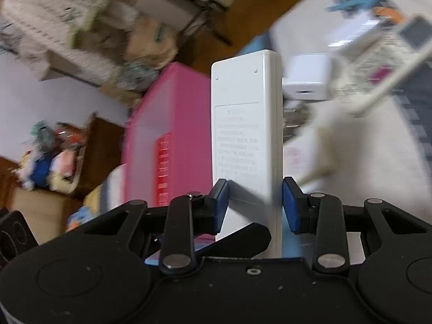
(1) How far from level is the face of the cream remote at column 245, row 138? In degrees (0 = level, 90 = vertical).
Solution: 27 degrees
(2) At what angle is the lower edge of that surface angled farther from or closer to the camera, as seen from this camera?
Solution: Farther by 4 degrees
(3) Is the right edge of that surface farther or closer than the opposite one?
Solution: Closer
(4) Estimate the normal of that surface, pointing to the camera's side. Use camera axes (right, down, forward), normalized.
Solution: (-0.66, 0.12, -0.74)
